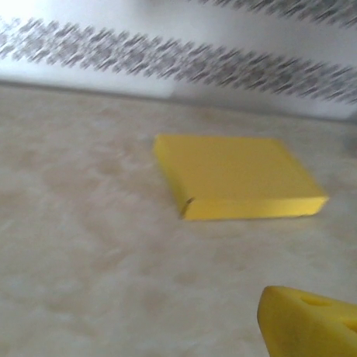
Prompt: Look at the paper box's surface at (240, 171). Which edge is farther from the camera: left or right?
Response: Right.

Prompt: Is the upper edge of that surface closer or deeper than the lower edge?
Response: Deeper.

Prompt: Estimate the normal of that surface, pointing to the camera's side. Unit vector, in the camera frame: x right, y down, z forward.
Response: [0.29, -0.73, -0.62]

